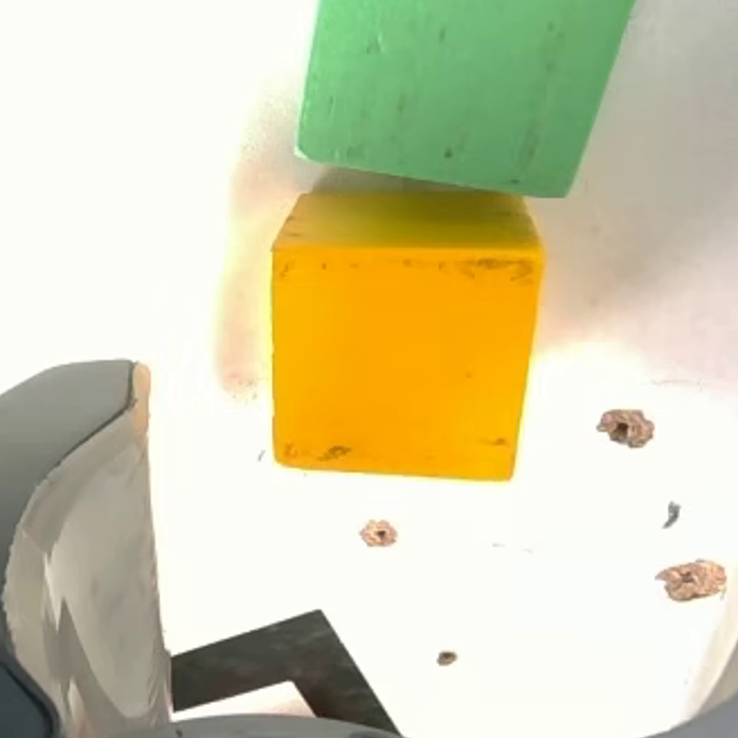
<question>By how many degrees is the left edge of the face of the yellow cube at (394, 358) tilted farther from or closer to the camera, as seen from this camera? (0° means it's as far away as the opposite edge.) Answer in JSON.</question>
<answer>{"direction": "farther", "degrees": 2}</answer>
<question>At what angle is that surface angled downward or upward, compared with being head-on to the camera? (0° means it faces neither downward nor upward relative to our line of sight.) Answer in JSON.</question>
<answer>{"direction": "down", "degrees": 23}</answer>
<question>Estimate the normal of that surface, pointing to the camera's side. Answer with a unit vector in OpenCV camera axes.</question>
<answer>(-0.06, 0.40, -0.91)</answer>
